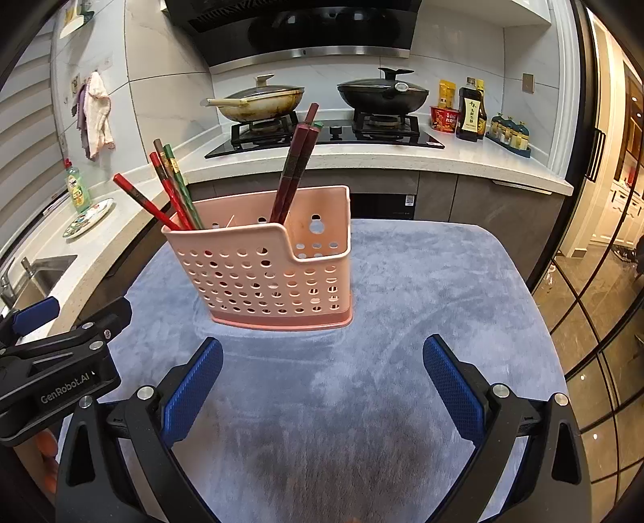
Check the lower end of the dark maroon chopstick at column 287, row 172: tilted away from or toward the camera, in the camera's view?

Away

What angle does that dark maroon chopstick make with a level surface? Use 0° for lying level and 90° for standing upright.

65 degrees

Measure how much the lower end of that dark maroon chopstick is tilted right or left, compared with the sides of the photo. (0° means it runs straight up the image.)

18 degrees left

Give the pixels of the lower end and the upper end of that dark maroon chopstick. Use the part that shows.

column 273, row 222 and column 304, row 124

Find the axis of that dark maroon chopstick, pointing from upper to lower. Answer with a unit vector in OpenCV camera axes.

[-0.33, 0.66, 0.67]

